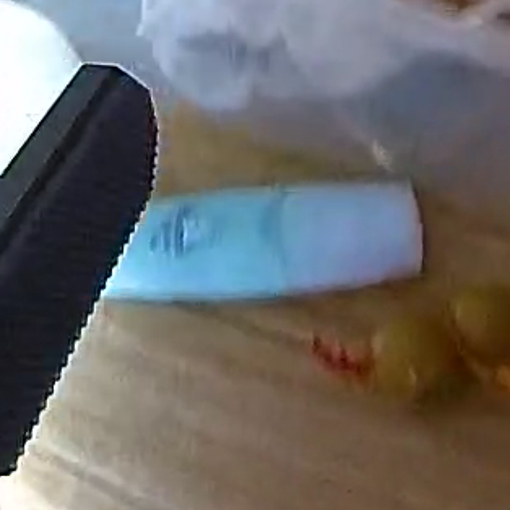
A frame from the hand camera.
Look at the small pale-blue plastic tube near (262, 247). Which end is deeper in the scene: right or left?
The left end
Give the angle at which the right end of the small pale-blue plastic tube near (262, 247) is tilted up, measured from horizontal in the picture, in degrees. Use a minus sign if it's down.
6
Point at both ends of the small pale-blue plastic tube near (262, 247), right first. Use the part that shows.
(423, 227) and (100, 259)
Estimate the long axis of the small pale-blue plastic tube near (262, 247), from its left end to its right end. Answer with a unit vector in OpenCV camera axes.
(0.97, -0.12, -0.20)
